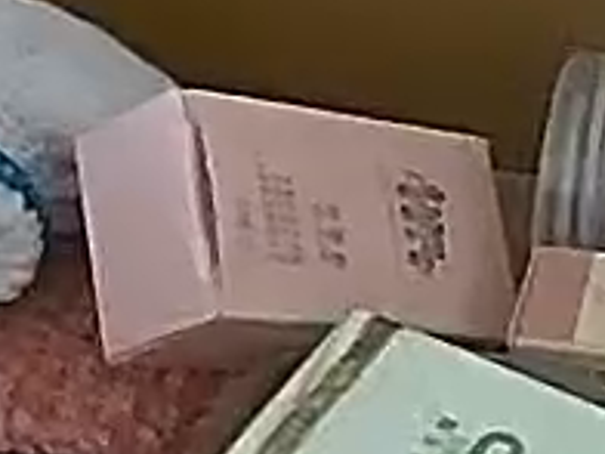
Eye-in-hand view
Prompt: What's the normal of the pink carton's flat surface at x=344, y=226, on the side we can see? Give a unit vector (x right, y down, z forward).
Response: (0.67, -0.31, -0.67)

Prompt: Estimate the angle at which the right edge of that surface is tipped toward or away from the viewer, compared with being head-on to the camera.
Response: Away from the viewer by 46 deg.

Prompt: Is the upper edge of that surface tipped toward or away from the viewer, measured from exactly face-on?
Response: Away from the viewer.

